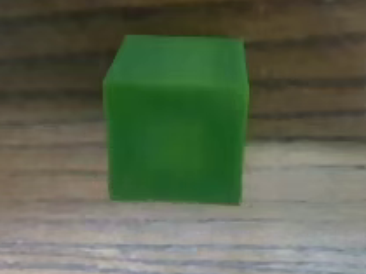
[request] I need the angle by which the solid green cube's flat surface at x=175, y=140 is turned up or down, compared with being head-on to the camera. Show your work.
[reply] Normal (right, down, forward): x=-0.07, y=0.43, z=-0.90
Result: Down by 26°.
